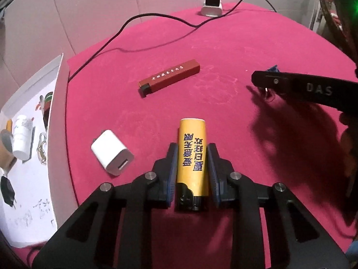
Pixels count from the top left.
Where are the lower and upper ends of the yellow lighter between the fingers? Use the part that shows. (192,210) and (191,118)
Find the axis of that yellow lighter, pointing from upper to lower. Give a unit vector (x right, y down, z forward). x=-0.03, y=0.92, z=-0.38
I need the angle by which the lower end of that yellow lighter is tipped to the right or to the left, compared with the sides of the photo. right by 1°
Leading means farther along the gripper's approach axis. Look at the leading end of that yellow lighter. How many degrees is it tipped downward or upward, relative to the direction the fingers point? up by 44°
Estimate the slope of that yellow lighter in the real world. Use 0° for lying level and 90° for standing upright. 5°
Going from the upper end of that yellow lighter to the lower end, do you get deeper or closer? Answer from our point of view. closer
